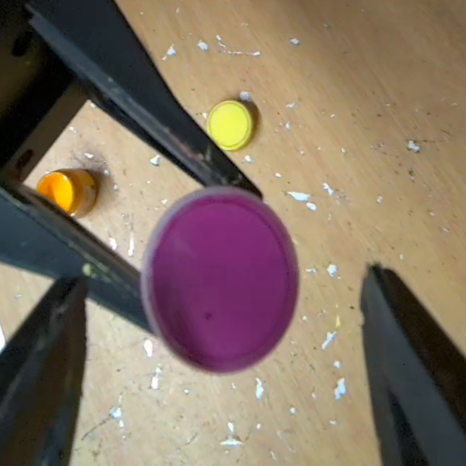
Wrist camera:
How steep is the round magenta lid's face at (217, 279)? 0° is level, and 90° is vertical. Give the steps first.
Normal (right, down, forward): x=0.07, y=0.16, z=-0.98
Up: x=-0.19, y=0.08, z=-0.98
Result: 16°

